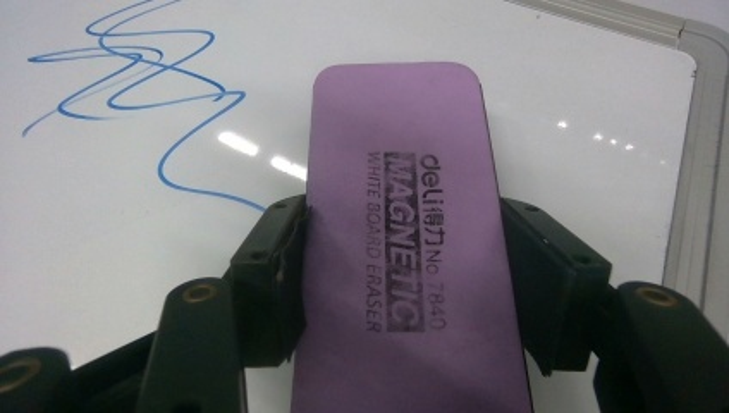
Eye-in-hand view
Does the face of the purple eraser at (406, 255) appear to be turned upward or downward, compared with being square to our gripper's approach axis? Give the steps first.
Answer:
Normal (right, down, forward): x=-0.06, y=-0.39, z=-0.92
Fingers: x=-0.01, y=-0.31, z=0.95
Result: Upward.
